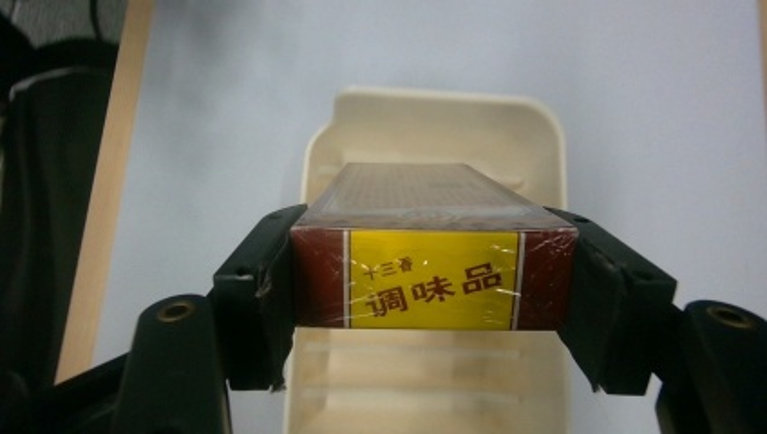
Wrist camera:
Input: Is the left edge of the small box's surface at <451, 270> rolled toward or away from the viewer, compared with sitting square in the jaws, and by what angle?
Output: 1 deg toward the viewer
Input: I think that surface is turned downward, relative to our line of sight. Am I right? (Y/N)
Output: Y
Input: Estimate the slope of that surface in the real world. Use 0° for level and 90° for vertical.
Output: 23 deg
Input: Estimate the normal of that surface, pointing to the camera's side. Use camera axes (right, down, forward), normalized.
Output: [0.03, 0.27, -0.96]
